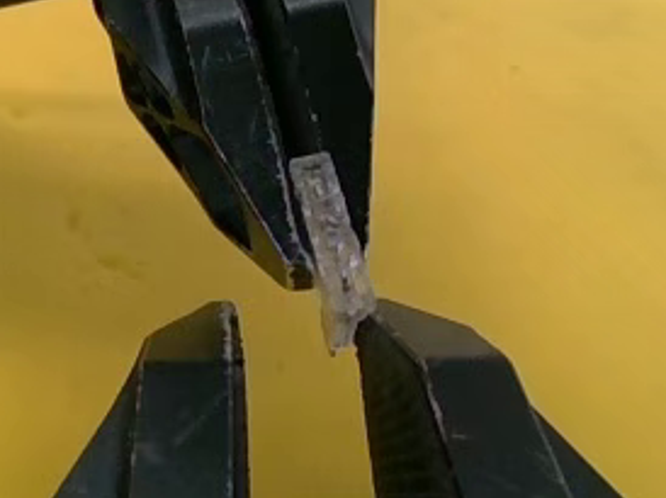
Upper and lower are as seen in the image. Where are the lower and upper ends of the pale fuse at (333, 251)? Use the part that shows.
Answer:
(357, 350) and (310, 153)
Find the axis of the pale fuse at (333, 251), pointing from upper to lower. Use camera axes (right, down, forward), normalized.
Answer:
x=0.20, y=0.84, z=-0.51
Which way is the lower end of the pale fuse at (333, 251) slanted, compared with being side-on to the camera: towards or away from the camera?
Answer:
towards the camera
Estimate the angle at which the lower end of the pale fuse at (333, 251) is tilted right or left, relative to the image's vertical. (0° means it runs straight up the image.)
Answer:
13° right
